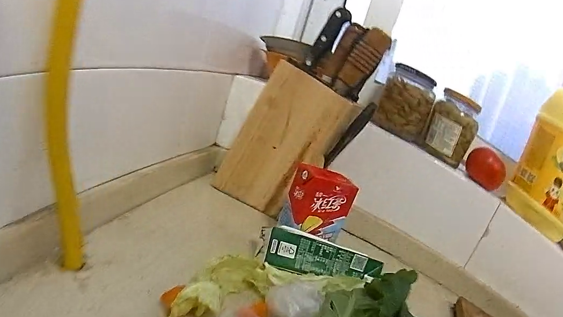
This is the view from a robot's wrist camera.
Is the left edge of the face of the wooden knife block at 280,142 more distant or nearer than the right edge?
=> More distant.
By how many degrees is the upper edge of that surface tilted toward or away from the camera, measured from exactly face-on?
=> Toward by 4°.
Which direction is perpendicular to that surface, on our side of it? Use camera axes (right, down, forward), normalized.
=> (-0.37, 0.10, -0.92)
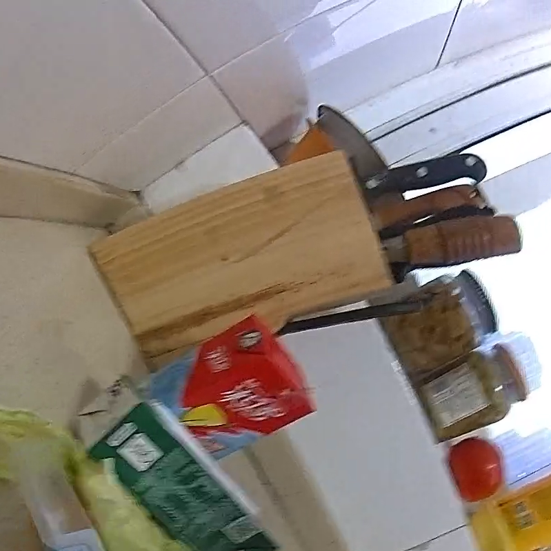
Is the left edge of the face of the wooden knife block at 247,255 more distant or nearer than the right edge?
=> More distant.
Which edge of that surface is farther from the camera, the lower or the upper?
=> Upper.
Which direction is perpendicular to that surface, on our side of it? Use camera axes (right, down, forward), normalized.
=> (-0.20, -0.11, -0.97)
